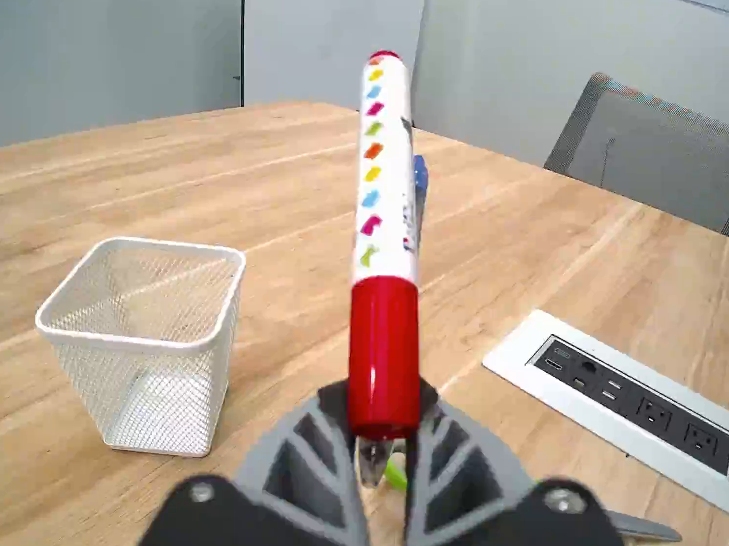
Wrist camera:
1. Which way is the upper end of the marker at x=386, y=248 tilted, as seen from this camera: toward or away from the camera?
Away
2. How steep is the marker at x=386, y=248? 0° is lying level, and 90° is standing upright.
26 degrees
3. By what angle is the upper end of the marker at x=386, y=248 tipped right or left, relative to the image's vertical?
0 degrees
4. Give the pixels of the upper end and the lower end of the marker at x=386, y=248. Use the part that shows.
x=386, y=50 and x=385, y=441
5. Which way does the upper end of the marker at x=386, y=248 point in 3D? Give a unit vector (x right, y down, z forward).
[0.03, -0.86, 0.51]
